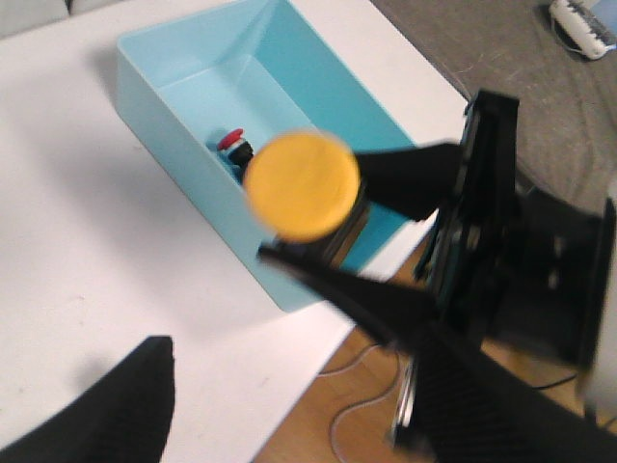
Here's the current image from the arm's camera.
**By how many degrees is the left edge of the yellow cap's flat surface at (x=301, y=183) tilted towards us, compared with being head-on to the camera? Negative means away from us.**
-6

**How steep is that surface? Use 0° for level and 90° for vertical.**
37 degrees.

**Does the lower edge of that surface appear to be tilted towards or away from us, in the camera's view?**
Towards.

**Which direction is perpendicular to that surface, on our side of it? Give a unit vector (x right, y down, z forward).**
(-0.09, -0.13, -0.99)

